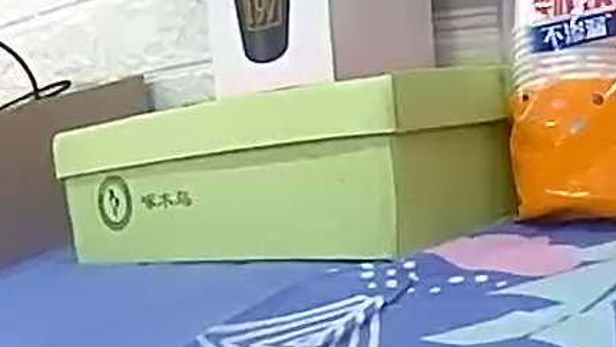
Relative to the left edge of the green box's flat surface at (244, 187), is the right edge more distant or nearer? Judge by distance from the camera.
Nearer
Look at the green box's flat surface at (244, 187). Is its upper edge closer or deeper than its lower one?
Closer
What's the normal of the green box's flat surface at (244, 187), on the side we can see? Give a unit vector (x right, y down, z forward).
[-0.68, 0.17, -0.71]
